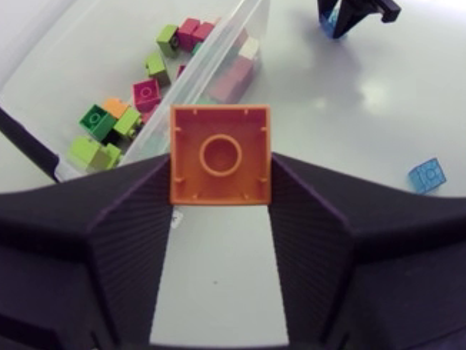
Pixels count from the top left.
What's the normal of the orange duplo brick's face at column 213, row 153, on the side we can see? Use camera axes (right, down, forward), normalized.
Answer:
[0.06, 0.03, -1.00]
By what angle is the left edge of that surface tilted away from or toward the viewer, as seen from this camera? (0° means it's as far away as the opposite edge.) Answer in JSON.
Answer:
{"direction": "none", "degrees": 0}
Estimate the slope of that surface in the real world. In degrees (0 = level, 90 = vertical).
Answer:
22 deg
